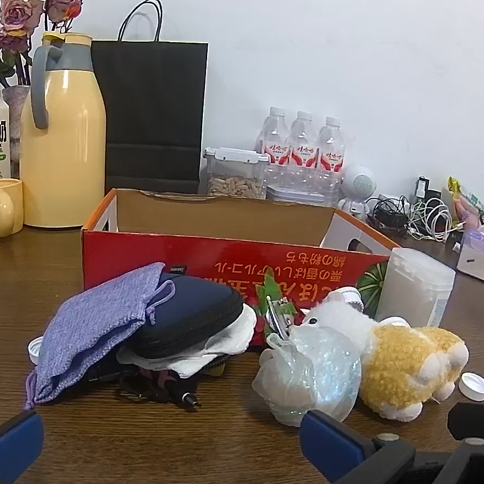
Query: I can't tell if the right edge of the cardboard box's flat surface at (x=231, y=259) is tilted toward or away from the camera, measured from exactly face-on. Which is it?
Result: Away
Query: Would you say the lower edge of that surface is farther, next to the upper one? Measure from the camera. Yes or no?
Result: Yes
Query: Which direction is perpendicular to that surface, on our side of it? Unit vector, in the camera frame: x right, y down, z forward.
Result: x=0.16, y=0.32, z=-0.93
